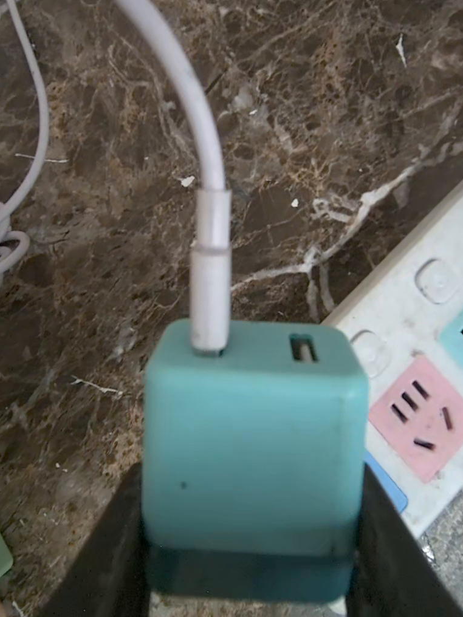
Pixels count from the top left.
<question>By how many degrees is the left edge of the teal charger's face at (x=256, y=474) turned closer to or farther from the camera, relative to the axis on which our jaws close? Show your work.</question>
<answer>Normal (right, down, forward): [-0.05, 0.30, -0.95]
Line between the fingertips: [1.00, 0.00, -0.03]
Result: farther from the camera by 1°</answer>
